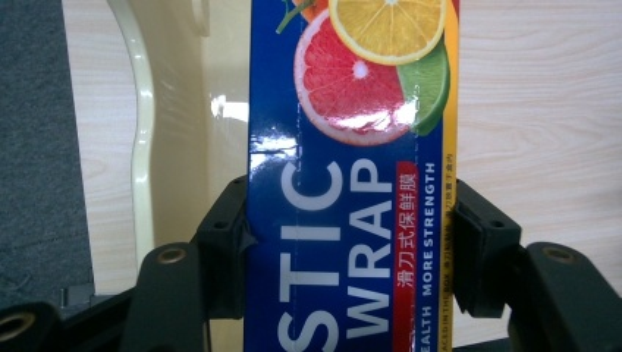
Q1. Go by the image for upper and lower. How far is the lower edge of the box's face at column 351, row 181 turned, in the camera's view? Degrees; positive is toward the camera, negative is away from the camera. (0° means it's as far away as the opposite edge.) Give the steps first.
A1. Normal (right, down, forward): (0.01, -0.02, -1.00)
Result: 0

